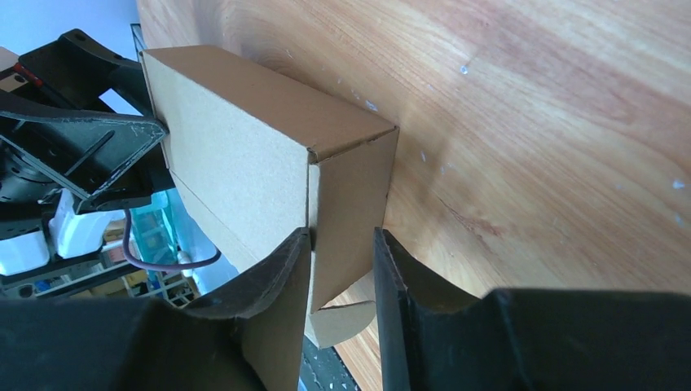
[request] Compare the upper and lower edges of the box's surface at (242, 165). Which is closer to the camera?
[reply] upper
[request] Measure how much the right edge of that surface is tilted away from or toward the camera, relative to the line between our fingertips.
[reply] 45° toward
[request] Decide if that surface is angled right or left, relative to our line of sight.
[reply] left
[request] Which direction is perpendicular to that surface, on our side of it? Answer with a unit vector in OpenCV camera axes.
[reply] [-0.71, 0.33, -0.62]
